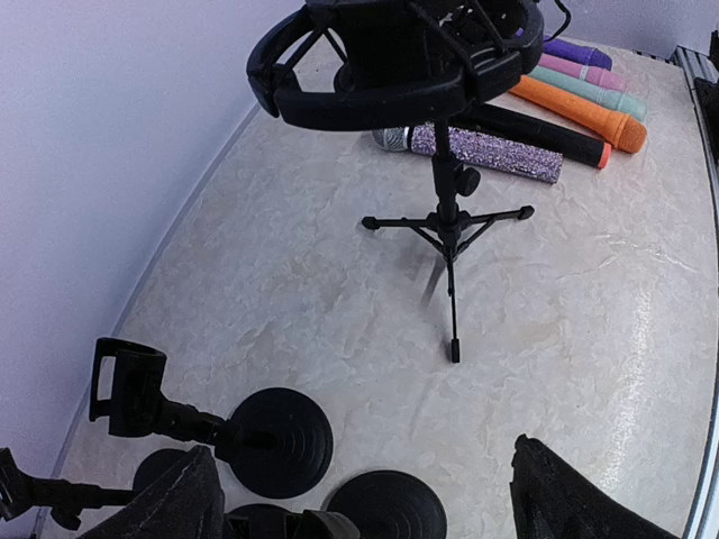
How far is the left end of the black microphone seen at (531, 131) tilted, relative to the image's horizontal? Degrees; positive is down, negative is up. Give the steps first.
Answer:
Ends: left (451, 109); right (609, 158)
Result: -17
